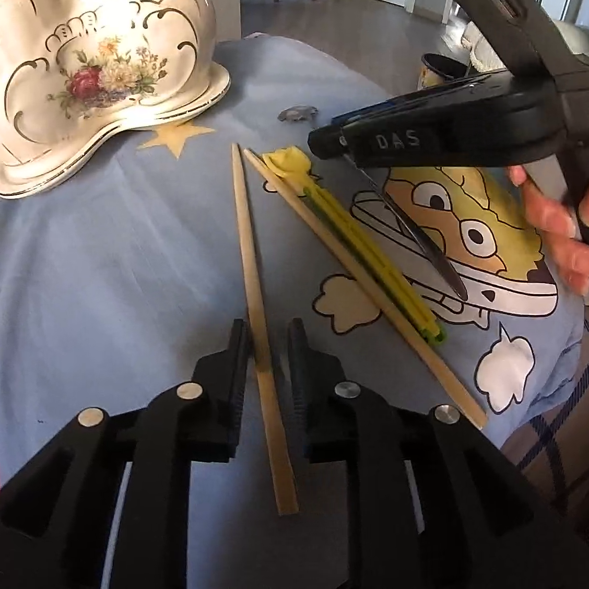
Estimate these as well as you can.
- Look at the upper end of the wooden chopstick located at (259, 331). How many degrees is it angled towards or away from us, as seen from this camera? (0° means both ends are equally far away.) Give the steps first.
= Ends: upper (234, 143); lower (288, 514)
Axis, lower to upper (right, down, forward): x=-0.18, y=-0.89, z=0.41
Result: away from us by 28 degrees
